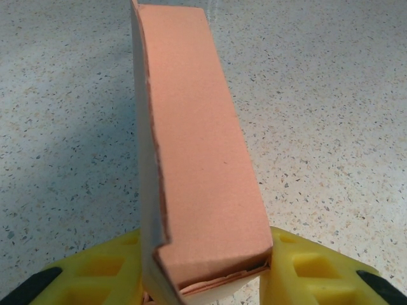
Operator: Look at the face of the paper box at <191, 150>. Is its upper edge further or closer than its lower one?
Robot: Further
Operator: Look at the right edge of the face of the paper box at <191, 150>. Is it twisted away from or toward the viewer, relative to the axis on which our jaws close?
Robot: Away from the viewer
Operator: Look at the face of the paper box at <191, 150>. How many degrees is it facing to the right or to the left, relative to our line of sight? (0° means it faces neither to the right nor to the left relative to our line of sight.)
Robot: To the right by 11 deg
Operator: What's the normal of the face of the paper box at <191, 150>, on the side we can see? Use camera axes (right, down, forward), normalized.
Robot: (0.20, -0.56, -0.81)
